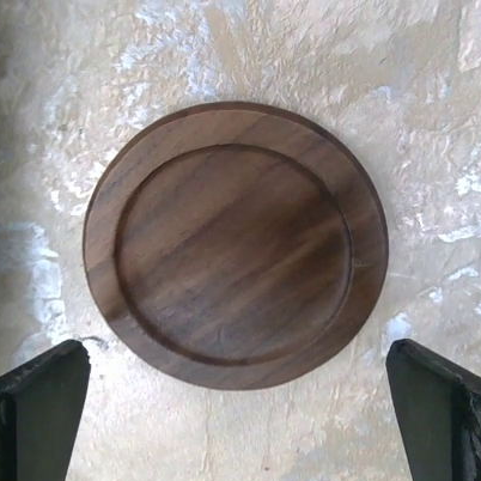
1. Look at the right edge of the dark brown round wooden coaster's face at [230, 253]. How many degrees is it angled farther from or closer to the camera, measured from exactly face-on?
closer by 3 deg
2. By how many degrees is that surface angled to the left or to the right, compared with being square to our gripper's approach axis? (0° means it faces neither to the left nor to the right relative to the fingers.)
left by 2 deg
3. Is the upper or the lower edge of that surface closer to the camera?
upper
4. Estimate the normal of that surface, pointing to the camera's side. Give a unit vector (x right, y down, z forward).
x=-0.04, y=0.33, z=-0.94
